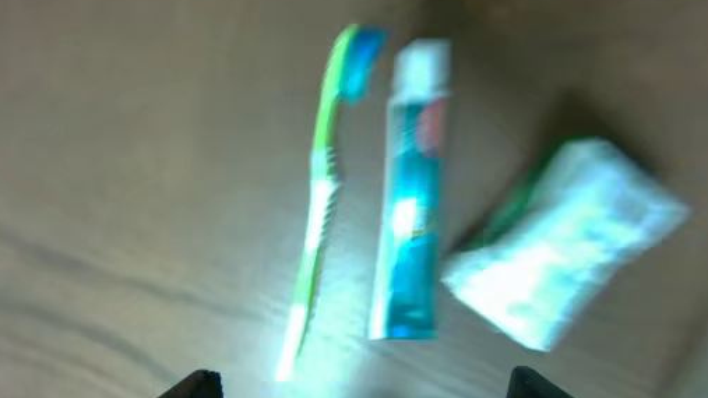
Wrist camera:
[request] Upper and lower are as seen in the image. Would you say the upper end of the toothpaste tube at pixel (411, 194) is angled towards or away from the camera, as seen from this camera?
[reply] towards
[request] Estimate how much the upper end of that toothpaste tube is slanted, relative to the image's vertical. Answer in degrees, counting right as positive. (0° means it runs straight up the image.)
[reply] 5
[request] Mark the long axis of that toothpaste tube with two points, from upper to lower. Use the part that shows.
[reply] (424, 39) and (399, 341)
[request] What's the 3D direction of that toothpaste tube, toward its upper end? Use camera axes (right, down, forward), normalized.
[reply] x=0.03, y=-0.96, z=-0.29
